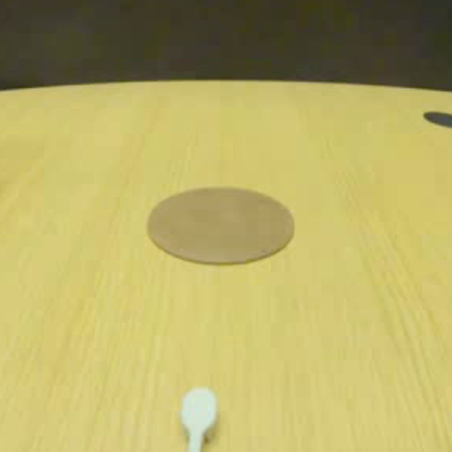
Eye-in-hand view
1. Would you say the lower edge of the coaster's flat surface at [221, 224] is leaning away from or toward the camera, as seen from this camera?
toward the camera
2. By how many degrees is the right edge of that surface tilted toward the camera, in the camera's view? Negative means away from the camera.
-2
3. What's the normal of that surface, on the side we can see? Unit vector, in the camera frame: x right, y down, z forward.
[0.02, -0.83, -0.55]
